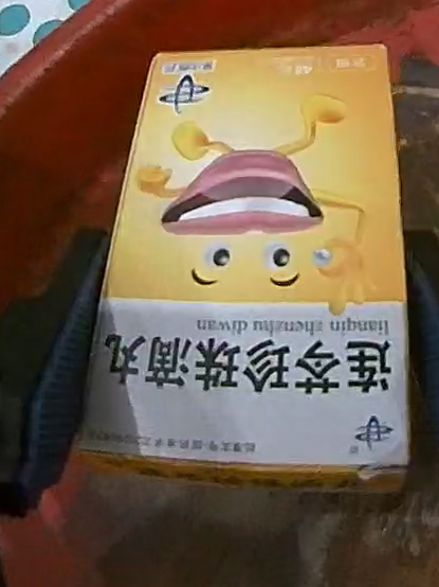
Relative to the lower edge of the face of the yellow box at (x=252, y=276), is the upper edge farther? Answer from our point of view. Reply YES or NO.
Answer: YES
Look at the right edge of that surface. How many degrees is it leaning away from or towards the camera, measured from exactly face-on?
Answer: Towards the camera by 7°
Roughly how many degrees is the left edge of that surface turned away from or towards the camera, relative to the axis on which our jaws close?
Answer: Away from the camera by 7°
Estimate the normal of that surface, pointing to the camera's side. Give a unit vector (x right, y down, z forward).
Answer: [-0.15, -0.34, -0.93]
